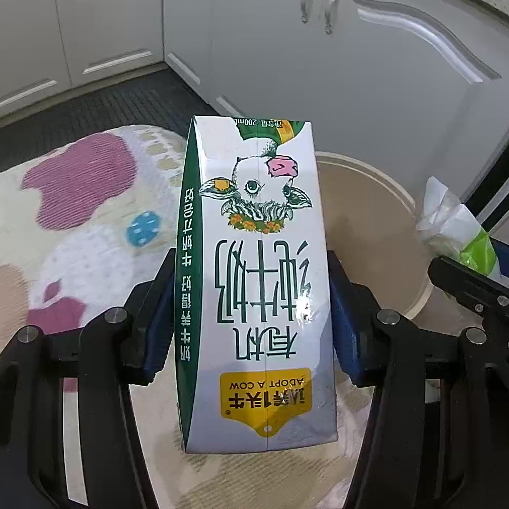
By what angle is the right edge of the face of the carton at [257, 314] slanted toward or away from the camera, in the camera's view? away by 9°
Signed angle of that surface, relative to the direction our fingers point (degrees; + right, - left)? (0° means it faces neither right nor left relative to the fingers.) 10
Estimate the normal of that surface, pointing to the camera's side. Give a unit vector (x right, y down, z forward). (0.16, -0.19, -0.97)
